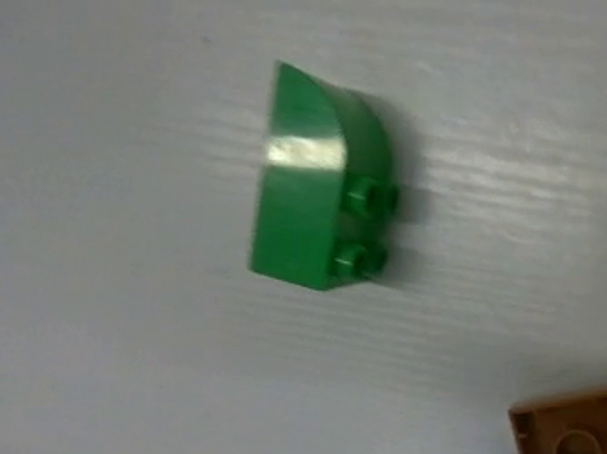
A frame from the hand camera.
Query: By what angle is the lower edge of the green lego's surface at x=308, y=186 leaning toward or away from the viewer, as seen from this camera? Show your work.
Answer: Normal (right, down, forward): (-0.42, 0.01, -0.91)
Result: toward the viewer by 3°
